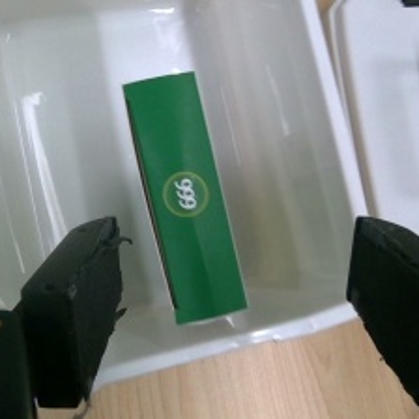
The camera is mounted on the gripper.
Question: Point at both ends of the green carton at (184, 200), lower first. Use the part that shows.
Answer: (213, 317) and (154, 79)

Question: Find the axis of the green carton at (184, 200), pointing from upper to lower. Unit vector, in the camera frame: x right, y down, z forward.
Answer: [0.24, 0.97, -0.08]

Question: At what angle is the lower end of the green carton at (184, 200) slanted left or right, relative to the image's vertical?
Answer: 14 degrees right

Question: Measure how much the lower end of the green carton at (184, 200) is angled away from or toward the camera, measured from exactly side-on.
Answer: 7 degrees toward

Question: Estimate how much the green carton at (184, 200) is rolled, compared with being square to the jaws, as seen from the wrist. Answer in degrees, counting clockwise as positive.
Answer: -15

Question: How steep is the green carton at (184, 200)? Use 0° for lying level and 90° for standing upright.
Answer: 1 degree

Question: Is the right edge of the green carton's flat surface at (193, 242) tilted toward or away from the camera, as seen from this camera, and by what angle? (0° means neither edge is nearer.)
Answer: 1 degree away

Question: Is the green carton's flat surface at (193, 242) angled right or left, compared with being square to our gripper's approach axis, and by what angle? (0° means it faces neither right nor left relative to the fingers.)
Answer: 3 degrees right

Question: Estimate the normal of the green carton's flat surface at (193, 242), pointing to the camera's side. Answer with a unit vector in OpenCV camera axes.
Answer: [0.06, -0.05, -1.00]

